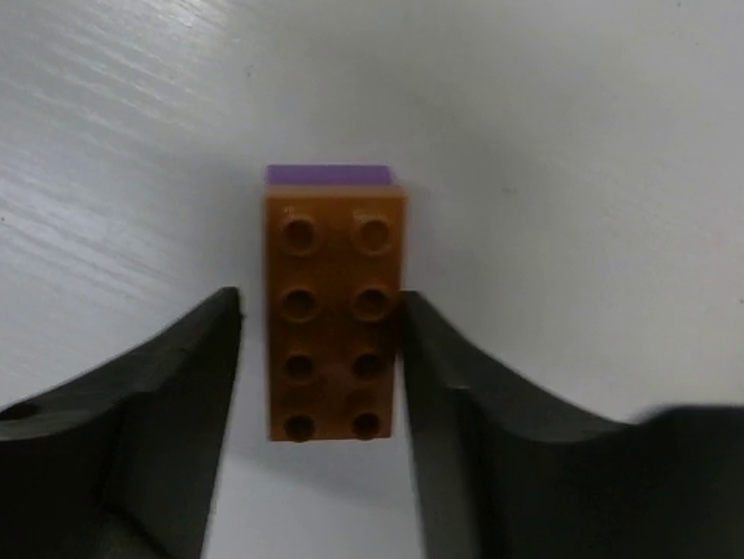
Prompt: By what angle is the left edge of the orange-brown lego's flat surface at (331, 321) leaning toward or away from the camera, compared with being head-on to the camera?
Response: toward by 4°

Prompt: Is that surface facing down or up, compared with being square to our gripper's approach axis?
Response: up

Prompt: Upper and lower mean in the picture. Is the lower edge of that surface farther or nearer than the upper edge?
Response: farther

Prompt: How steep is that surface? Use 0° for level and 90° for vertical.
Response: 1°

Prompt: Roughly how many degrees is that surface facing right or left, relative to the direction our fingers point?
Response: right by 6°

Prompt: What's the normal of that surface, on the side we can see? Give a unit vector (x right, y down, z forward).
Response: (0.12, 0.39, -0.91)

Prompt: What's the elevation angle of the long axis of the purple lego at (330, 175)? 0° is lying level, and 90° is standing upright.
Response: 7°

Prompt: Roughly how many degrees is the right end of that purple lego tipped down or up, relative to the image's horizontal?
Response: 0°

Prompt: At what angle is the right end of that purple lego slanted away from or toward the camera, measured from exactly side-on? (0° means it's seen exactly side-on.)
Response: away by 11°

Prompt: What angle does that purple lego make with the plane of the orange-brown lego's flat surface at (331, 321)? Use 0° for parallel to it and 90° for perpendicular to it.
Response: 7°

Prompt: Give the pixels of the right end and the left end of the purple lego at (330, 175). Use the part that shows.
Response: (393, 174) and (266, 175)

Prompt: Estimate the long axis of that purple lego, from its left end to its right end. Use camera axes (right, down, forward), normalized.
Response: (0.97, -0.04, 0.25)

